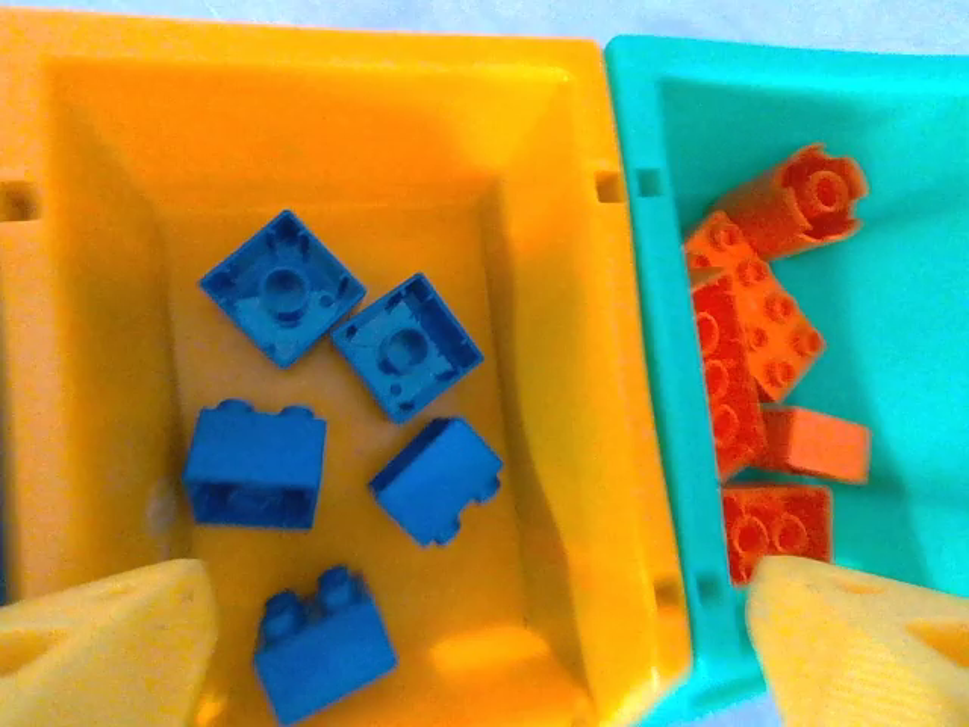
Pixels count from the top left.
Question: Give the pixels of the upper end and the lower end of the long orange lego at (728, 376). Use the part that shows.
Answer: (709, 277) and (747, 477)

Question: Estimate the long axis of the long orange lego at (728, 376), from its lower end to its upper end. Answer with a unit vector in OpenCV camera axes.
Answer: [-0.26, -0.95, -0.19]

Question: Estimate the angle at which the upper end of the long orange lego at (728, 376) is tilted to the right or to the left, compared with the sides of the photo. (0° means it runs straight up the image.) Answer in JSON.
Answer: {"direction": "left", "degrees": 11}

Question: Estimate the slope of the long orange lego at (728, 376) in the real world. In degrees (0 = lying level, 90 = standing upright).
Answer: 11°

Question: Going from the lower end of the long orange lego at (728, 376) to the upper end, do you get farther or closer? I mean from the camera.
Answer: Closer

